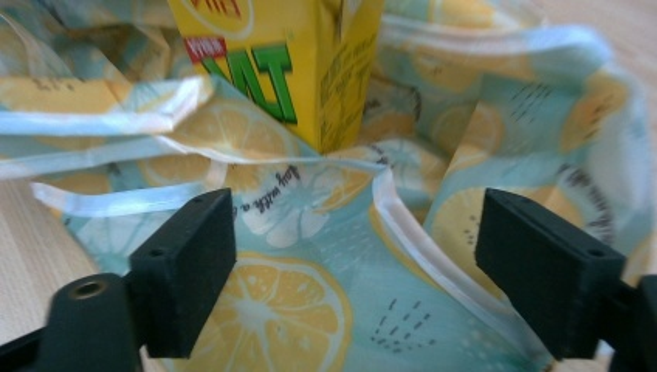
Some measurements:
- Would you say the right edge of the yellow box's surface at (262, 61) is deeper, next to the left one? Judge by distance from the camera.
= No
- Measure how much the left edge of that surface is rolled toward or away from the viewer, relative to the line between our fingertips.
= 26° away
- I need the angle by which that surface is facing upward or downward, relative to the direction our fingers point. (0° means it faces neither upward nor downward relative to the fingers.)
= 35° down
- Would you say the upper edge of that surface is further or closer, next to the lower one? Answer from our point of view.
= Closer
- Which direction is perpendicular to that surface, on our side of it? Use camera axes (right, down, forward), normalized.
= x=-0.44, y=0.72, z=-0.54
